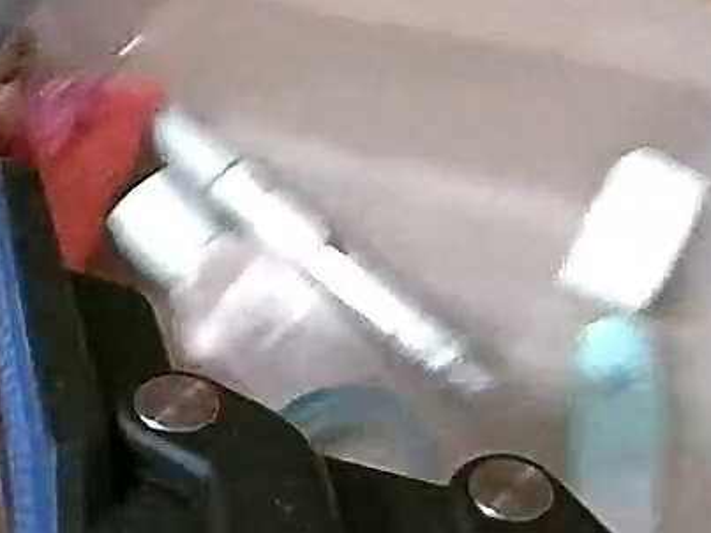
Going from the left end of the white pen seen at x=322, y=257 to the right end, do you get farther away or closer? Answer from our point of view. closer
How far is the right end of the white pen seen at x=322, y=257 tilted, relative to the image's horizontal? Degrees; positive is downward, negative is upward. 39
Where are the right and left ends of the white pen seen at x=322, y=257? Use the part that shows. x=488, y=391 and x=153, y=121
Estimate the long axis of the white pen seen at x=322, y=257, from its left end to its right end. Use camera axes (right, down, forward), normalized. (0.75, 0.60, -0.28)
